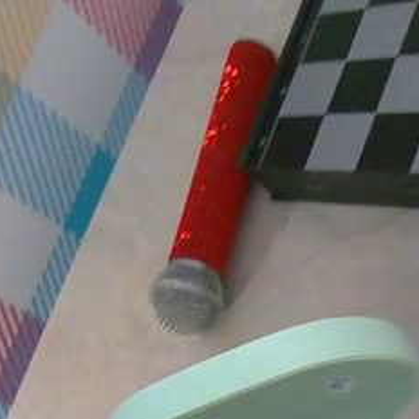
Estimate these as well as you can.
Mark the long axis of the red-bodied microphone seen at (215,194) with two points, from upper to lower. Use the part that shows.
(250,40) and (184,334)
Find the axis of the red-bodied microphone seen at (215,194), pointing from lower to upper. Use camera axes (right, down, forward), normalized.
x=0.22, y=-0.85, z=0.47
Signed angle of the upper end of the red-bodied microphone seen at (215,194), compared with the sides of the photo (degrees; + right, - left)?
13
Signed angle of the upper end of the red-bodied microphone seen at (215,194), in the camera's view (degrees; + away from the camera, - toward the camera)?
30
